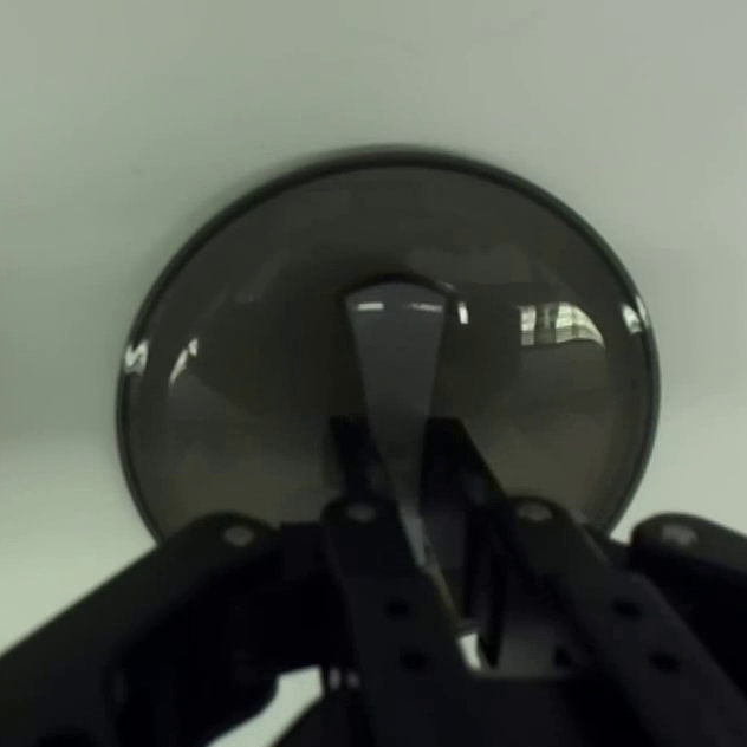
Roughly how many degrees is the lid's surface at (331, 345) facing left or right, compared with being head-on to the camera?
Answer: right by 5 degrees
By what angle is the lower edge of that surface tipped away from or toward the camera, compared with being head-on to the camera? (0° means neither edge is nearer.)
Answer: away from the camera by 17 degrees
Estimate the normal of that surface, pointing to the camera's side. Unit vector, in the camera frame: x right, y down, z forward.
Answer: x=0.13, y=0.31, z=-0.94
